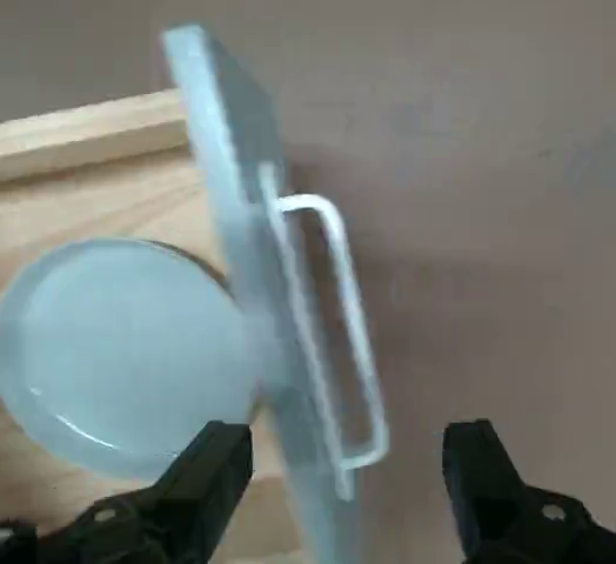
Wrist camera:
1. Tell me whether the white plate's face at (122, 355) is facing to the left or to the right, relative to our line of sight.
to the left
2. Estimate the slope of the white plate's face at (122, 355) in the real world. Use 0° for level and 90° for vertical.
2°
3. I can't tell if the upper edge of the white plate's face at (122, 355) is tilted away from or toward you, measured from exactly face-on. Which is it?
toward me
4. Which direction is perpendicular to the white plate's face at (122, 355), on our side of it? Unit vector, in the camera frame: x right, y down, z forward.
(-0.15, 0.20, -0.97)
